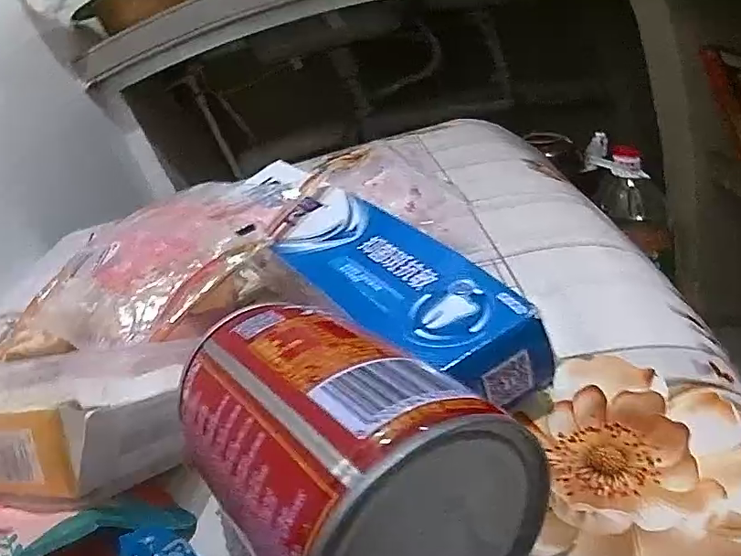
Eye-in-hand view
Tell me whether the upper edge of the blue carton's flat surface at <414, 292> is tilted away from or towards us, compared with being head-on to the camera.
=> Away from us
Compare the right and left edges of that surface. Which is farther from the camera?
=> The left edge
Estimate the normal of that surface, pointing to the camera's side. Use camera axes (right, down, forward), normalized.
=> (-0.34, -0.75, -0.57)
